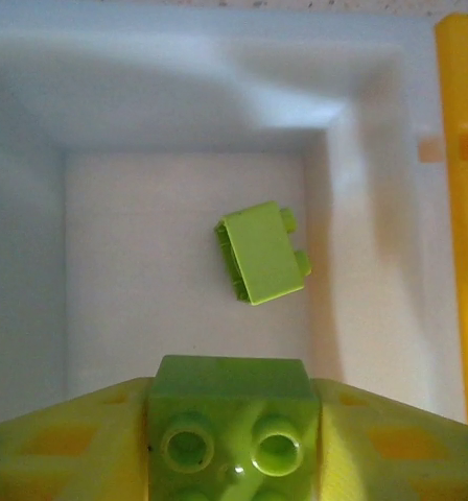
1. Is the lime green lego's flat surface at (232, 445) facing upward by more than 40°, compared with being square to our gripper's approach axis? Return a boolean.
false
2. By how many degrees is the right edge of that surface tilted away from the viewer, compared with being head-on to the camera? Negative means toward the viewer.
2
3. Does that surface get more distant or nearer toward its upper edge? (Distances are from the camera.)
nearer
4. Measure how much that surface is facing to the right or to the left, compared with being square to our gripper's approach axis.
2° right
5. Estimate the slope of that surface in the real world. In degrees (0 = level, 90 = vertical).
15°
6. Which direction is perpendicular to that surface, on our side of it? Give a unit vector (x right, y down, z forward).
[0.04, 0.16, -0.99]
